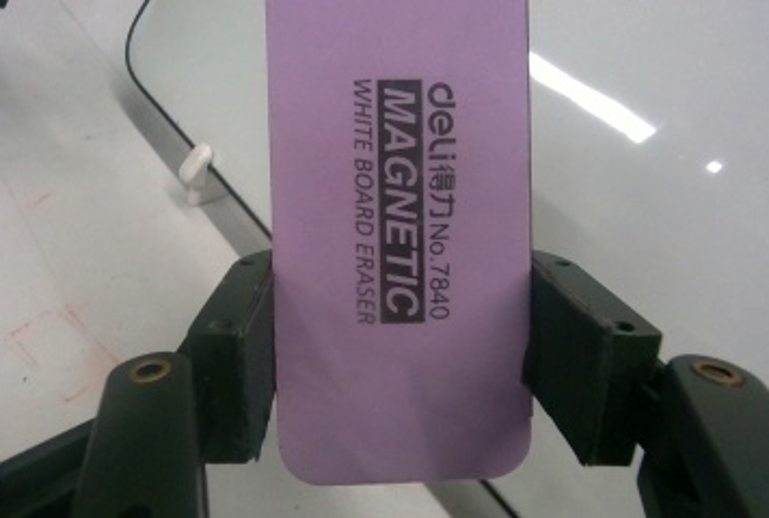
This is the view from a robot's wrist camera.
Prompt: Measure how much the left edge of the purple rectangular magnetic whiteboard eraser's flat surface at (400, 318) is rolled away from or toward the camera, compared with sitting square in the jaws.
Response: toward by 1°

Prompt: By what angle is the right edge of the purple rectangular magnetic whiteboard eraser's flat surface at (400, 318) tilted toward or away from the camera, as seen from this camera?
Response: away by 7°

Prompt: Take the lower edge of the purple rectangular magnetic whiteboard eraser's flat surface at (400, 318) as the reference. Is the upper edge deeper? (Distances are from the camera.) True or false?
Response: false

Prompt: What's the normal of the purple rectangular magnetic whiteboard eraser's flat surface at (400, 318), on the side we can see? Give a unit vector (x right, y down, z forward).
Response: (0.09, 0.11, -0.99)

